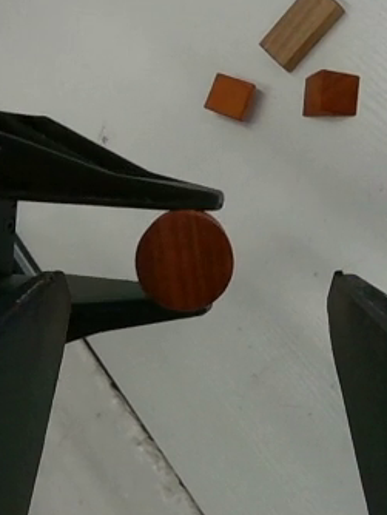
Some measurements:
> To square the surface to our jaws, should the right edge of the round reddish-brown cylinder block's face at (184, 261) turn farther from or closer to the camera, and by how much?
Turn it 1 degree closer to the camera.
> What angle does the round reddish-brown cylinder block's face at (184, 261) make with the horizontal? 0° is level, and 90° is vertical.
35 degrees.
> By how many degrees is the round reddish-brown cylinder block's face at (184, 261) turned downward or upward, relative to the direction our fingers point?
45 degrees up.
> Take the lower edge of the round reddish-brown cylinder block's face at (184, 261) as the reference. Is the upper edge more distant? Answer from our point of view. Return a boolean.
False
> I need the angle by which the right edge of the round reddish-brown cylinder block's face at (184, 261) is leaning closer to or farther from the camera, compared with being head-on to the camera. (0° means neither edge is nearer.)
1 degree closer.
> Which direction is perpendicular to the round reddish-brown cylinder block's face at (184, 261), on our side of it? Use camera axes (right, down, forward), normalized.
x=0.00, y=0.17, z=-0.99
